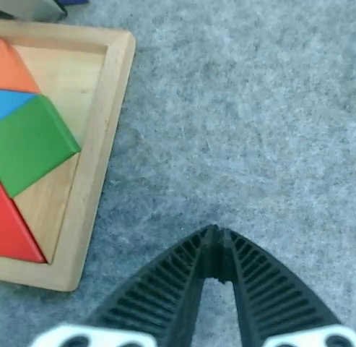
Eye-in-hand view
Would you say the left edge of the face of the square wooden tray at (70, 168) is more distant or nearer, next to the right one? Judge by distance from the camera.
More distant
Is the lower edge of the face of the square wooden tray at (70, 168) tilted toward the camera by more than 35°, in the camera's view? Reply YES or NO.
NO
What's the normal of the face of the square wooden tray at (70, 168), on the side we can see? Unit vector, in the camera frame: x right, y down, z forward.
x=-0.25, y=-0.20, z=-0.95
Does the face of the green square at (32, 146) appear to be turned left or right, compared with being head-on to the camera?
Left
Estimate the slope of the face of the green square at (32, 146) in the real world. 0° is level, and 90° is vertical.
2°
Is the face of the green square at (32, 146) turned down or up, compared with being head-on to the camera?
Up
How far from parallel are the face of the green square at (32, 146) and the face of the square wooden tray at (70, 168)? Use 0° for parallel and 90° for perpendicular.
2°
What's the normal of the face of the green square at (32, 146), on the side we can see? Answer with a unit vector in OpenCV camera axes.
x=-0.21, y=-0.19, z=-0.96
